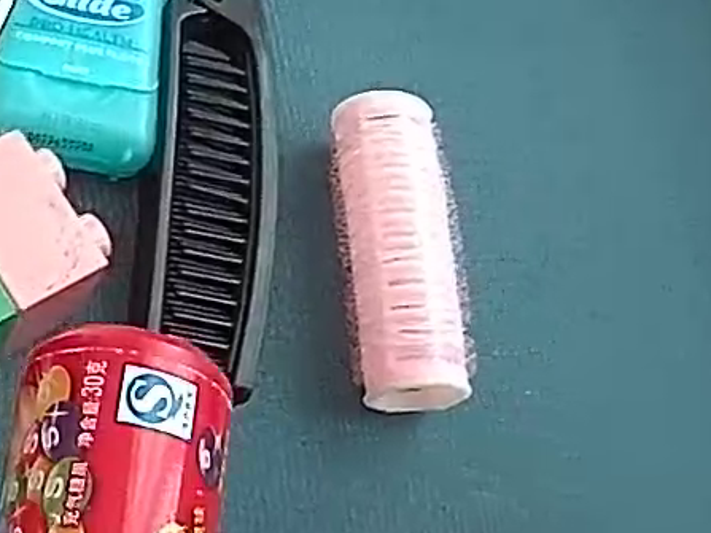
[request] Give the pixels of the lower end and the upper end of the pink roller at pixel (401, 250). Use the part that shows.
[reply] (426, 411) and (370, 91)
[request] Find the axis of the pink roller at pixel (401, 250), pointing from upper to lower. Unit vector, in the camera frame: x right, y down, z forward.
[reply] (0.13, 0.92, -0.38)
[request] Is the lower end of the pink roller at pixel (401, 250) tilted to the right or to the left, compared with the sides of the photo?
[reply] Right
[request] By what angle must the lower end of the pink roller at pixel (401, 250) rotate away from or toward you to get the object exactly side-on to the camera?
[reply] Turn it 23 deg away from me
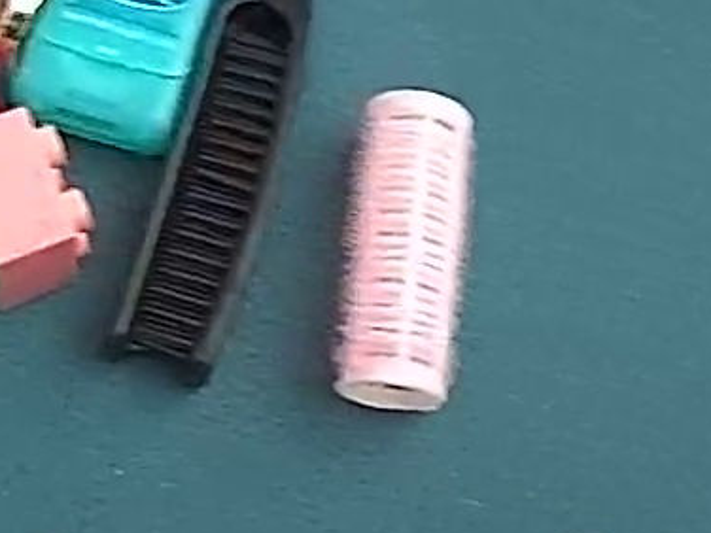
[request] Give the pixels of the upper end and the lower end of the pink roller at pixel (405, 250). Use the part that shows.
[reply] (416, 90) and (393, 410)
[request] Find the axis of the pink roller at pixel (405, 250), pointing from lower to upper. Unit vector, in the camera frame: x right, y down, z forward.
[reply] (0.08, -0.93, 0.37)
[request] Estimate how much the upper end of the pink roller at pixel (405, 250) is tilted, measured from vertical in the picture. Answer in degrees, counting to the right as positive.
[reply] 4
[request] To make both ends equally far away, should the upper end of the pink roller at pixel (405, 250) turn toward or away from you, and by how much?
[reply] Turn it 23 deg toward me
